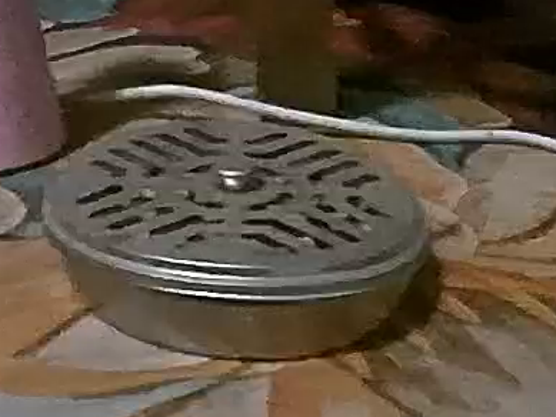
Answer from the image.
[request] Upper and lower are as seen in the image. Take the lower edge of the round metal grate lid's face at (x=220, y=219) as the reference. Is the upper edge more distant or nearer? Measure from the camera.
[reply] more distant
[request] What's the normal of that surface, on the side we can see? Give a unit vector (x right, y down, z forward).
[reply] (0.03, -0.87, -0.48)
